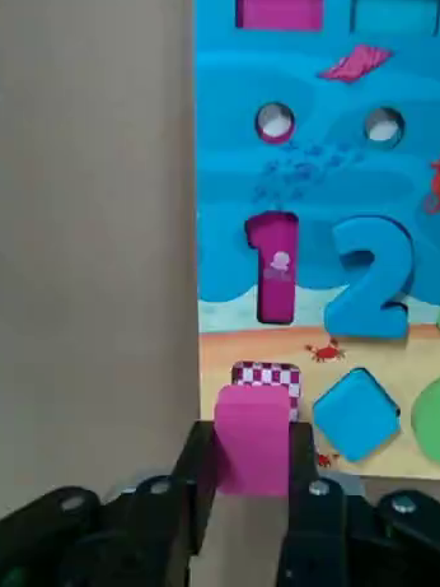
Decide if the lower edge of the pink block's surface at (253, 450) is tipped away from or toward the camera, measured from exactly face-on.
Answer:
Away.
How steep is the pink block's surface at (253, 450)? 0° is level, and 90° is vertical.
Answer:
11°.
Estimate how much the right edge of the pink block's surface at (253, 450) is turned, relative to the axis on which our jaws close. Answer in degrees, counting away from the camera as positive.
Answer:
2
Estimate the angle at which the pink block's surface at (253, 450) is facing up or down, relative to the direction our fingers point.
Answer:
Down by 2°.
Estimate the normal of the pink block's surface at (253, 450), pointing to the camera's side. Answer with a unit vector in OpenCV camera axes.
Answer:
x=-0.11, y=0.16, z=-0.98
